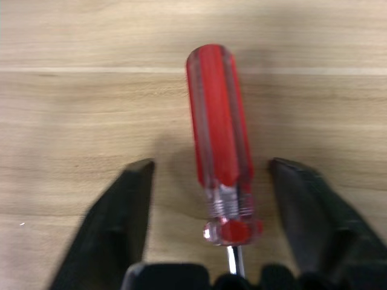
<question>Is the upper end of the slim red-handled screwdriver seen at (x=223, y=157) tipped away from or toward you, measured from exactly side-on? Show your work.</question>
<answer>Ends: upper (x=207, y=44); lower (x=239, y=276)
Axis, lower to upper (right, down, forward): (-0.11, -0.97, 0.20)
Result: away</answer>
